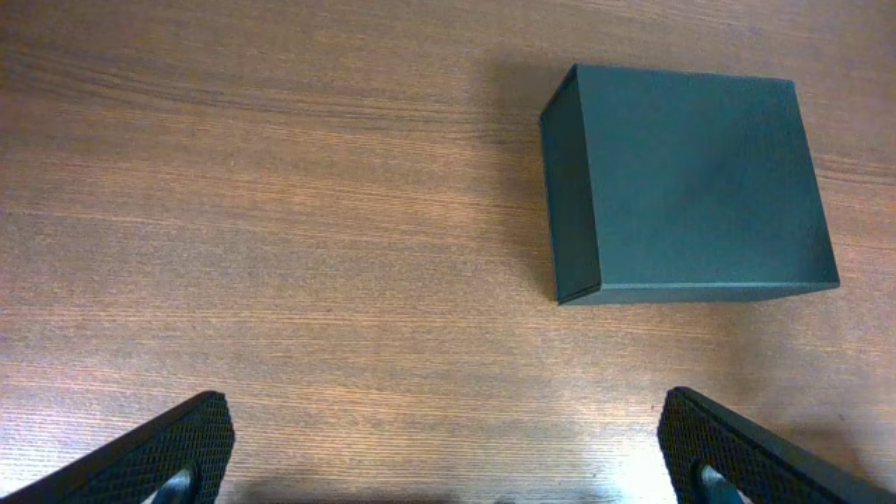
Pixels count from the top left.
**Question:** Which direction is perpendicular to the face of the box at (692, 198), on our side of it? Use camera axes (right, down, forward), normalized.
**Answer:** x=0.16, y=-0.23, z=-0.96

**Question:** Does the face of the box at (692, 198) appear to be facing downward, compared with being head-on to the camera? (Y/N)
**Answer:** N

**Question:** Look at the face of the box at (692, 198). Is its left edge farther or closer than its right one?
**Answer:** Closer

